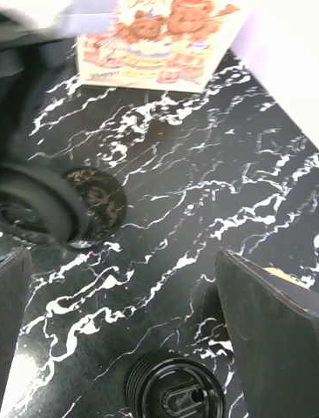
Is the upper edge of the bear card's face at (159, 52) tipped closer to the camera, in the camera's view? yes
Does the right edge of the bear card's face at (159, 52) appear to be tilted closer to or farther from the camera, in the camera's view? farther from the camera
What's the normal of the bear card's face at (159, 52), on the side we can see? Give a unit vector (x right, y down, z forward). (0.13, 0.94, -0.31)
